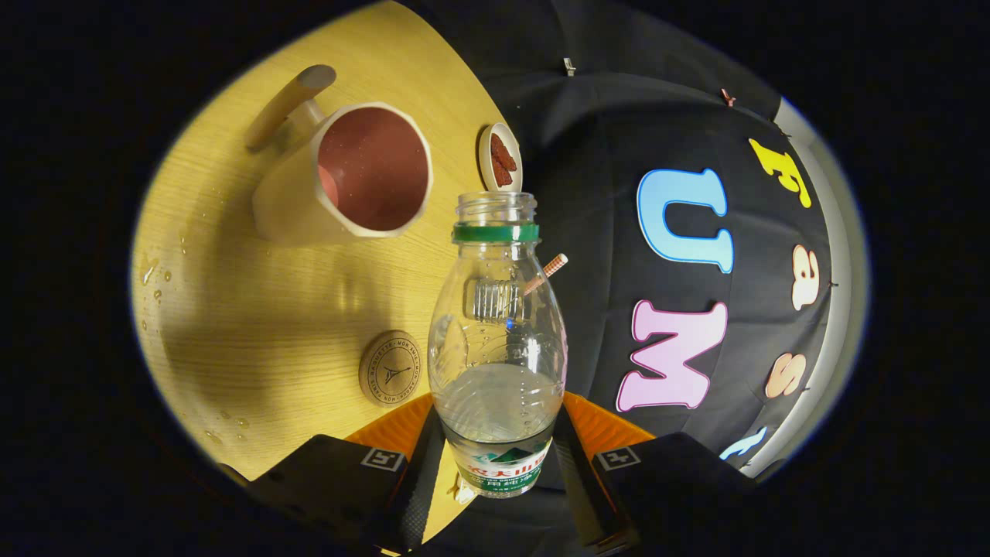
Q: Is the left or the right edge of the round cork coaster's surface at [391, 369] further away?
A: The right edge.
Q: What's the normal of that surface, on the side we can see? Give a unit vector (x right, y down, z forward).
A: x=0.92, y=-0.05, z=-0.40
